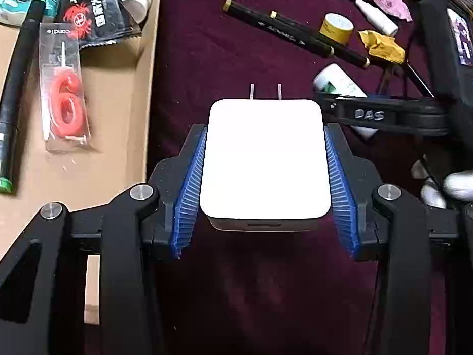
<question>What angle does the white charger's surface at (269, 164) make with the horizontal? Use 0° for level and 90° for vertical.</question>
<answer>28°</answer>
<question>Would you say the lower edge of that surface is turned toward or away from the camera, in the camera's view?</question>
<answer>Toward</answer>
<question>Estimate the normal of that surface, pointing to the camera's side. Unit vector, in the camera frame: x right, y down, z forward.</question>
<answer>(-0.10, -0.42, -0.90)</answer>
